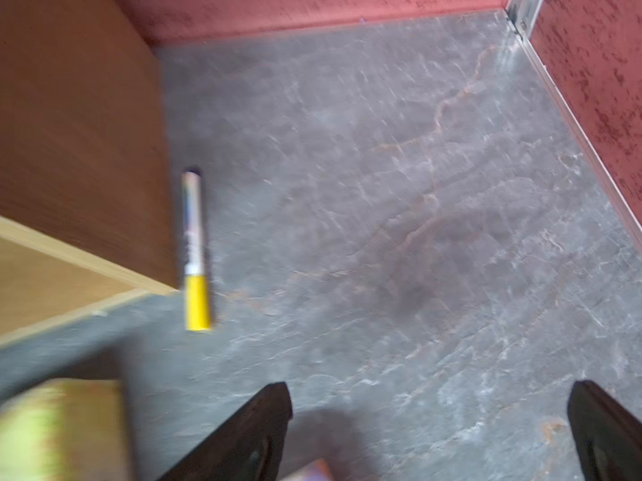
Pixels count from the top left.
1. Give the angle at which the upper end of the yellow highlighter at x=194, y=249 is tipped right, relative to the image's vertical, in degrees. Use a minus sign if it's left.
-2
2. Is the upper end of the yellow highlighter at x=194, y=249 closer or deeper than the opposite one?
deeper
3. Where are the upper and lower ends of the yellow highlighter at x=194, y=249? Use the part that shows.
x=191, y=168 and x=197, y=331
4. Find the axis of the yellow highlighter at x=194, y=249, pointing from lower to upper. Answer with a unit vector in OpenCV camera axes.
[-0.19, -0.87, 0.45]
